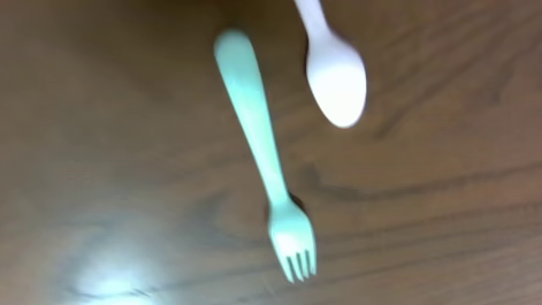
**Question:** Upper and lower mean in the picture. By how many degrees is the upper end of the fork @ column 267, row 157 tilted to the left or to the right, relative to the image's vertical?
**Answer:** 17 degrees left

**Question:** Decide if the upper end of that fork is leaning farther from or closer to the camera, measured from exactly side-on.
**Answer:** Closer

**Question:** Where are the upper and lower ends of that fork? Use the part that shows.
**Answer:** column 227, row 30 and column 305, row 279

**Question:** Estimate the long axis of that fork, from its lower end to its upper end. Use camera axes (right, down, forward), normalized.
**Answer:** (-0.30, -0.94, -0.14)

